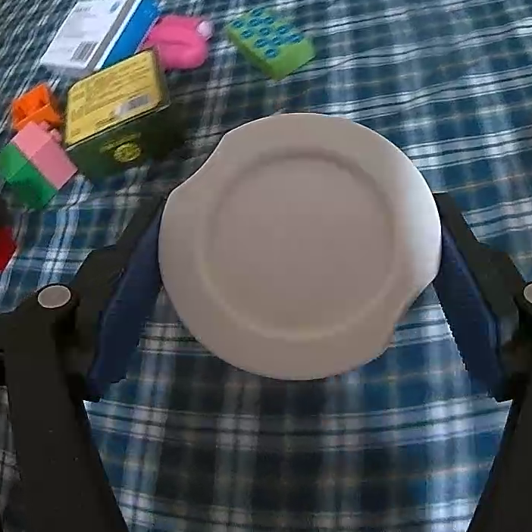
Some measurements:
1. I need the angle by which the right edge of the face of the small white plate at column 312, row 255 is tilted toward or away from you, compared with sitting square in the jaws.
5° toward
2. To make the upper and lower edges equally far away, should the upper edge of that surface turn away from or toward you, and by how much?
turn it 13° toward me
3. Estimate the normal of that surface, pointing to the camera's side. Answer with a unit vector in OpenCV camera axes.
(-0.15, -0.21, -0.97)
